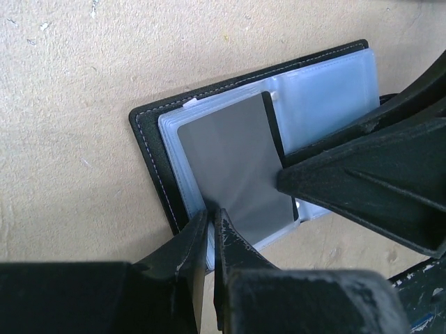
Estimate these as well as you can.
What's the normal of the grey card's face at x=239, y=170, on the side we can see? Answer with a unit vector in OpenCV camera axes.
[0.37, 0.21, -0.91]
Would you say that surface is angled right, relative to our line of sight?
yes
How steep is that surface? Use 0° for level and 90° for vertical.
2 deg
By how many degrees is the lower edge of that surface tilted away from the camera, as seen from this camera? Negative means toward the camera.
14
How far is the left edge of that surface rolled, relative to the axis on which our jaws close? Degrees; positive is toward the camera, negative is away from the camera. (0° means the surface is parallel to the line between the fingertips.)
21
